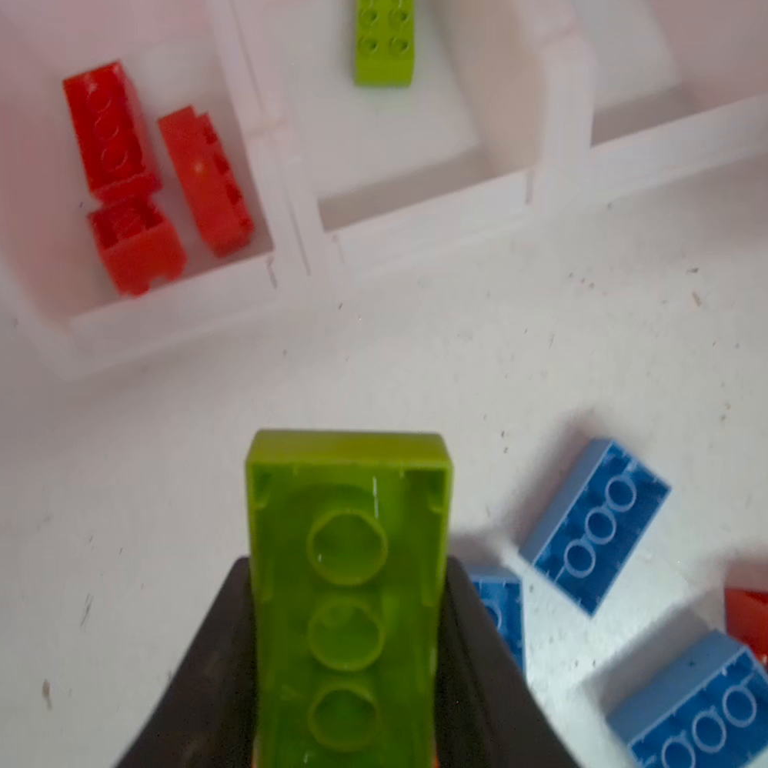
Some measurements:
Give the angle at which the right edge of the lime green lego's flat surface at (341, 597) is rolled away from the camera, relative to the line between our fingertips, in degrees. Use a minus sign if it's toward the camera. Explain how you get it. Normal (right, down, forward): [0.07, 0.28, -0.96]
Line between the fingertips: [1.00, -0.01, 0.09]
Result: -1
